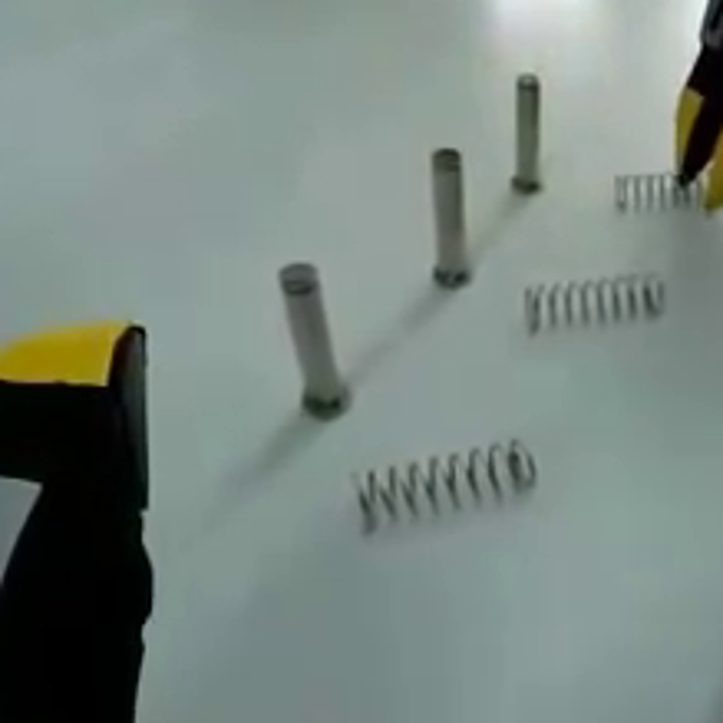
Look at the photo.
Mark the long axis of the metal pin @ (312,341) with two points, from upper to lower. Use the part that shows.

(295,264) and (331,417)

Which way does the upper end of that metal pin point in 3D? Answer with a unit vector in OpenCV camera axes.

x=-0.10, y=-0.67, z=-0.73

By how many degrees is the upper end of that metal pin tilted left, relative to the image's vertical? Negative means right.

13

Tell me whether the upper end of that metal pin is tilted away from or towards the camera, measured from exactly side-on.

Towards.

